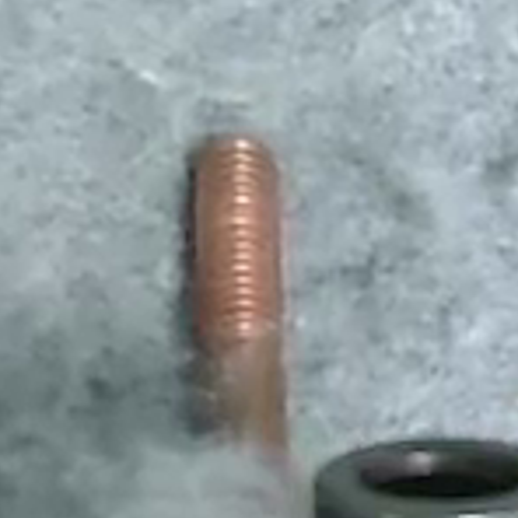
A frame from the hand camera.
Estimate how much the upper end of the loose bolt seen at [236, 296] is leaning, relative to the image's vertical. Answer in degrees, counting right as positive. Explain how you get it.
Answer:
Ends: upper [227, 134]; lower [245, 458]
Result: -3
